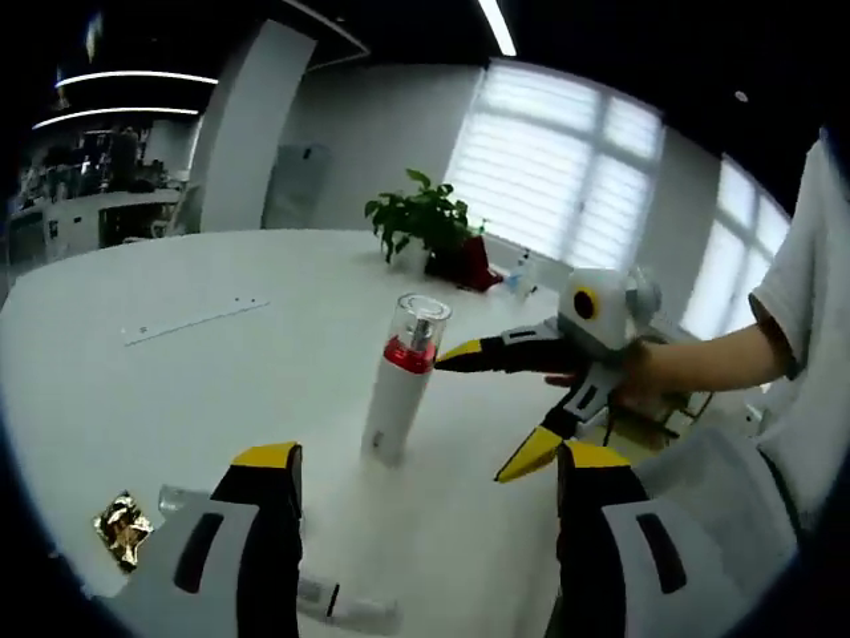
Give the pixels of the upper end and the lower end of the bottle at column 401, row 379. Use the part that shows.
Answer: column 428, row 296 and column 375, row 462
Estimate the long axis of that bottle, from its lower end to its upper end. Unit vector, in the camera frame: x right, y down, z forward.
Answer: x=0.30, y=-0.90, z=-0.32
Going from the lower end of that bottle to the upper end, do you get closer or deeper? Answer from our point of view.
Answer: Closer.
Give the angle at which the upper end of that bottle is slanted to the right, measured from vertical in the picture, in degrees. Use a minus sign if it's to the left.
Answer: 18
